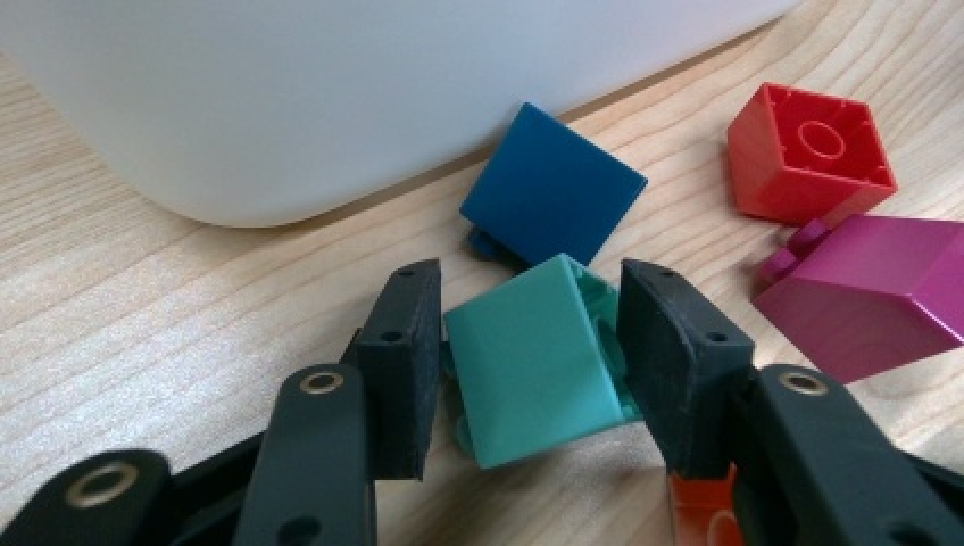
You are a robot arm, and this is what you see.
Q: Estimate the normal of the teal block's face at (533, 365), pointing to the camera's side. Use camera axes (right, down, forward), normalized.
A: x=-0.50, y=-0.26, z=-0.83
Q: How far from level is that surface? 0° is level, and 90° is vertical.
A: 39 deg
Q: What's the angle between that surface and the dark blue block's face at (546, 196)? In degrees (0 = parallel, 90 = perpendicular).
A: 26 deg
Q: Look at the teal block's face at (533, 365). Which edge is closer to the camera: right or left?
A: The right edge
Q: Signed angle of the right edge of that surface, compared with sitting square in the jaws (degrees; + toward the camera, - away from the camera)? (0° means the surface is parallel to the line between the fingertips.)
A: 30
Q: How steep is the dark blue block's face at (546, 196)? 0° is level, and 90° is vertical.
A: 42 deg
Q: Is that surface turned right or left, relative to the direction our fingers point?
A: Left
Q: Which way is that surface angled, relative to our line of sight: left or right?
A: Left
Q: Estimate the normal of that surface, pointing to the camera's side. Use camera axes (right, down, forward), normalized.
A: x=-0.28, y=0.12, z=-0.95
